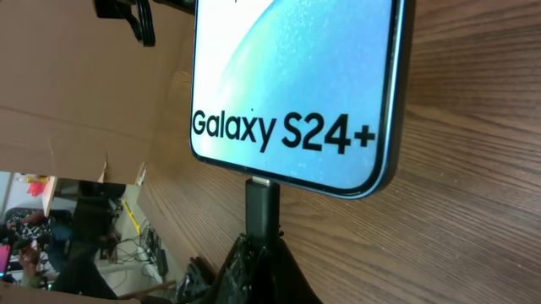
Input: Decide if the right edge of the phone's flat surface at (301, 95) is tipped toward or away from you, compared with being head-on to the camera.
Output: Toward me
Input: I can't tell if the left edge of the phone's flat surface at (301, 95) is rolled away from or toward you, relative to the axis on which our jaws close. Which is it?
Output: Away from me
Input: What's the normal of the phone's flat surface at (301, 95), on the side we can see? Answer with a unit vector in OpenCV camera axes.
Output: x=-0.64, y=-0.01, z=-0.76
